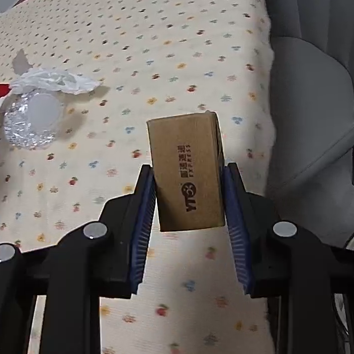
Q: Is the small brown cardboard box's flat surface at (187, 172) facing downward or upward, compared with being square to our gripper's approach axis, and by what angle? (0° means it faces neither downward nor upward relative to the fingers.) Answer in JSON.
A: {"direction": "up", "degrees": 19}
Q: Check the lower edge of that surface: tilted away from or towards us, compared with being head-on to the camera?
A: away
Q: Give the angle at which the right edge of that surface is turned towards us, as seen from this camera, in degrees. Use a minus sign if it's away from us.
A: 4
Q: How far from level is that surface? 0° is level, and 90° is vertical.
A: 44 deg
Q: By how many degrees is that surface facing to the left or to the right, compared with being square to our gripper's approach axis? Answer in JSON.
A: {"direction": "left", "degrees": 4}
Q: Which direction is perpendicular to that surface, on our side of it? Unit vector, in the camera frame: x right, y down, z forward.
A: x=-0.10, y=0.20, z=-0.97
